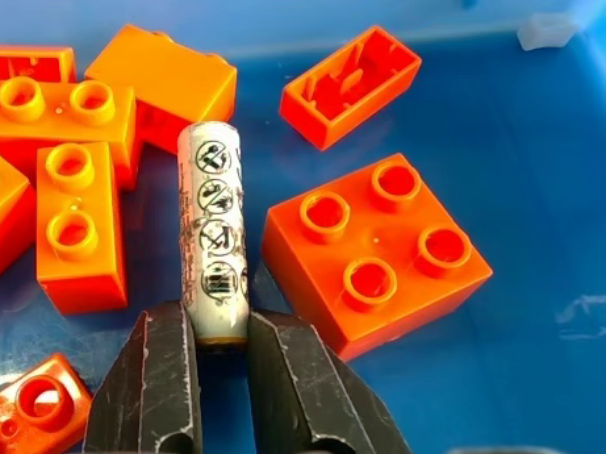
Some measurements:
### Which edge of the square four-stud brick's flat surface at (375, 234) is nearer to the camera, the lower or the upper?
Lower

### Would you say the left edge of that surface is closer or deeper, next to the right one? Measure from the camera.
Closer

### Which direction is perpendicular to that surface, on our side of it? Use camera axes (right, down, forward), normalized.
(0.21, -0.57, -0.80)

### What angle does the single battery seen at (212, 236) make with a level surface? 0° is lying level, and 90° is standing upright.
4 degrees

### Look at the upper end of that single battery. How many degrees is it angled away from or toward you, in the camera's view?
27 degrees away

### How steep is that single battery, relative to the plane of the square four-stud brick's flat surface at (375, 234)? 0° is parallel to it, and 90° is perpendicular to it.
8 degrees

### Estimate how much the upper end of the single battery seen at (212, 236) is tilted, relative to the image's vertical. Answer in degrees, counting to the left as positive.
3

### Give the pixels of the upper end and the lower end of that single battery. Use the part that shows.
(205, 122) and (218, 345)

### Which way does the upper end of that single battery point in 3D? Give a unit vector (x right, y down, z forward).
(-0.12, -0.89, 0.44)

